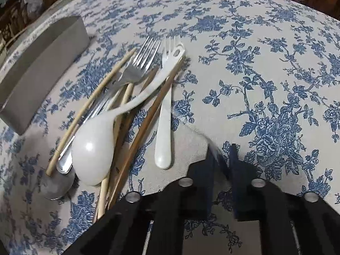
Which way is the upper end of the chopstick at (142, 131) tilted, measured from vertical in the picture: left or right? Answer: Right.
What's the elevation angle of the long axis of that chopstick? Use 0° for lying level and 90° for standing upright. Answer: 4 degrees.
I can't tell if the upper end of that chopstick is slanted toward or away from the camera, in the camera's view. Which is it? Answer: Away.
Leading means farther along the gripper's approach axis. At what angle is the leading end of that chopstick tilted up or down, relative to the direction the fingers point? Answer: Up by 42 degrees.
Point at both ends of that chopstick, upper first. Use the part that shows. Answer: (184, 57) and (110, 208)
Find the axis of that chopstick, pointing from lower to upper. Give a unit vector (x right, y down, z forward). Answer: (0.40, -0.86, 0.32)
